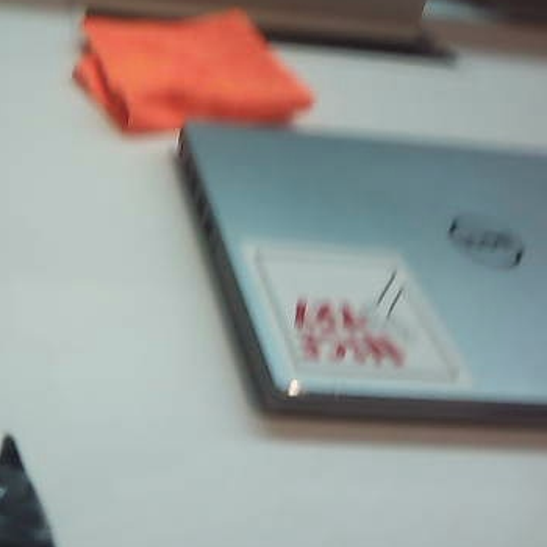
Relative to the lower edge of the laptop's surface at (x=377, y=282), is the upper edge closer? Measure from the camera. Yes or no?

No.

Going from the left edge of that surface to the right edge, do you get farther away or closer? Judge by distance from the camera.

Farther away.

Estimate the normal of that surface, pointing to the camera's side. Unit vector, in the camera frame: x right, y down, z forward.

(0.30, -0.73, -0.61)

